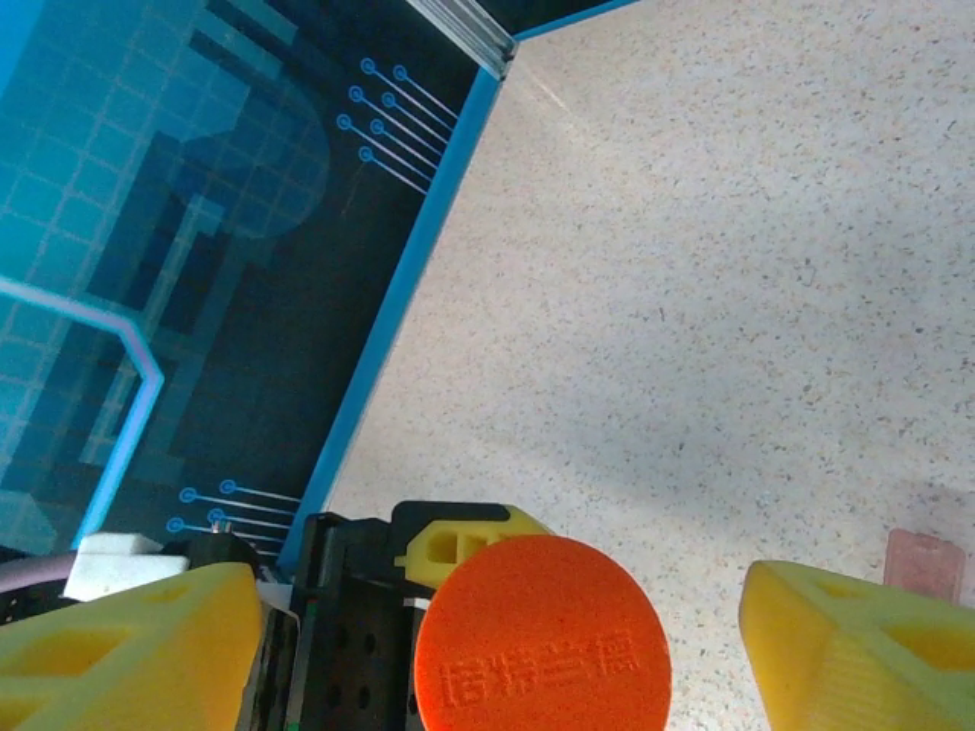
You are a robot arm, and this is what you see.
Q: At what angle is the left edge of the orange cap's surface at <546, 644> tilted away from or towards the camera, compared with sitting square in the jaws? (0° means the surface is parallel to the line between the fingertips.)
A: 2° away from the camera
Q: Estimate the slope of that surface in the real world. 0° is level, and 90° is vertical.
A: 42°
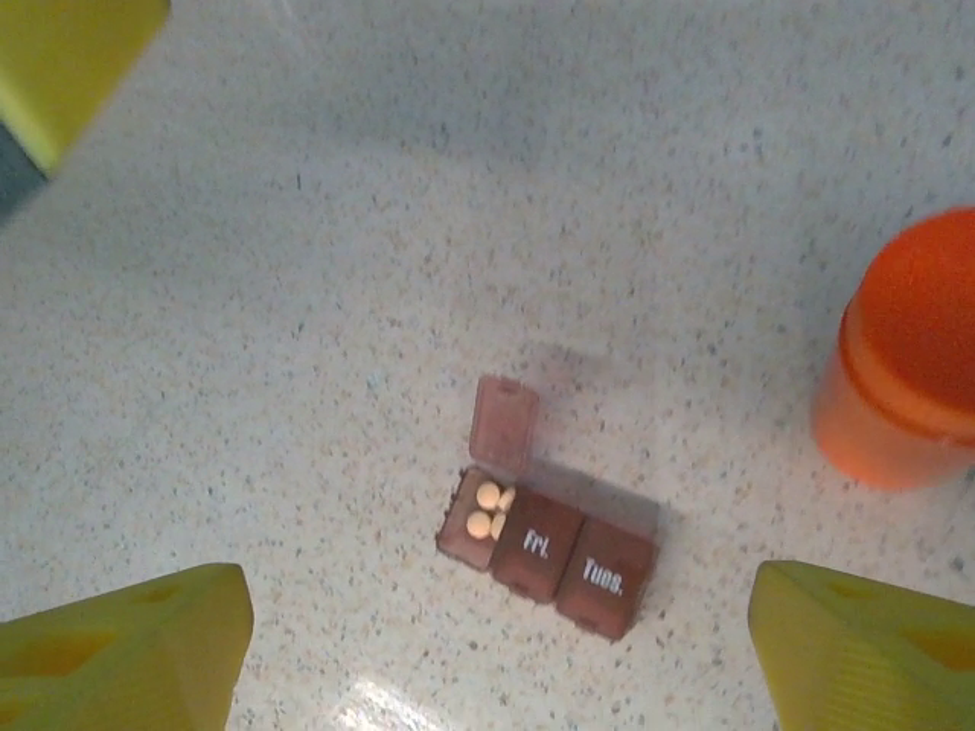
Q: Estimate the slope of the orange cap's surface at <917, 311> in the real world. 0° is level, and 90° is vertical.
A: 3°
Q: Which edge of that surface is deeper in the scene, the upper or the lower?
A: the upper edge
